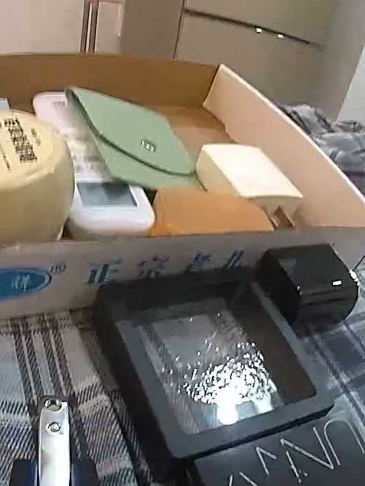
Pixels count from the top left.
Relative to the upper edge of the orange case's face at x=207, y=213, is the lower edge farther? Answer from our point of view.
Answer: Nope.
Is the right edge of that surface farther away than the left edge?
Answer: Yep.
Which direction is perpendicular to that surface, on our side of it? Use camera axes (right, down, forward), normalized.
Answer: x=0.27, y=-0.73, z=-0.62
